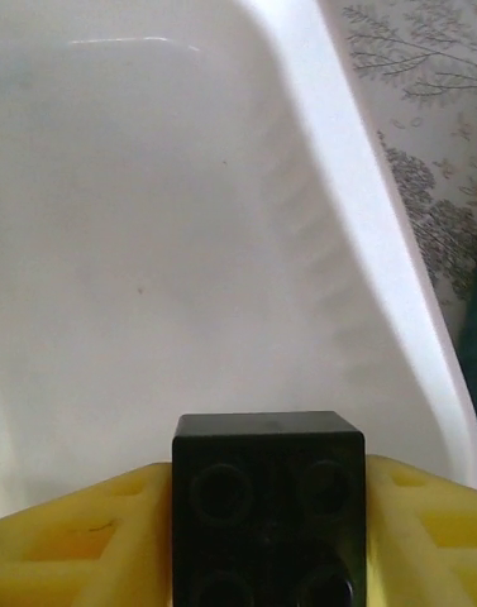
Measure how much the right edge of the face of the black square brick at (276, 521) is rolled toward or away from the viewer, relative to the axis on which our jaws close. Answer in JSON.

{"direction": "away", "degrees": 5}

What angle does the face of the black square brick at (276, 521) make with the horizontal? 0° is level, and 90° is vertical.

15 degrees

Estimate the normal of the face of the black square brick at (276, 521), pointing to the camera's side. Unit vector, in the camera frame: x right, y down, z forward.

x=0.04, y=-0.07, z=-1.00

